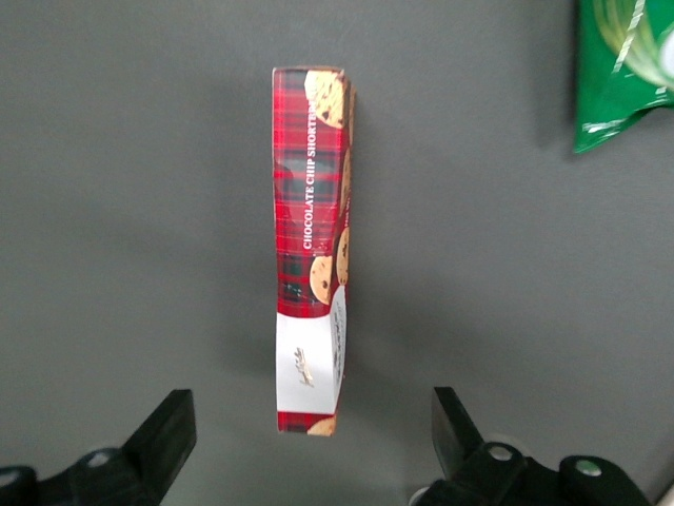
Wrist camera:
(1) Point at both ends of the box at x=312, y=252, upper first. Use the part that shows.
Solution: x=313, y=67 and x=311, y=435
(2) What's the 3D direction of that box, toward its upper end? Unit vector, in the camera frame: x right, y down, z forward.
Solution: x=0.02, y=-0.98, z=-0.22
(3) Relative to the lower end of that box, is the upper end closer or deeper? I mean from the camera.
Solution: closer
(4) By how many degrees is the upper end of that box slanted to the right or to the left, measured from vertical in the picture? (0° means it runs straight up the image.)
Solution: 0°
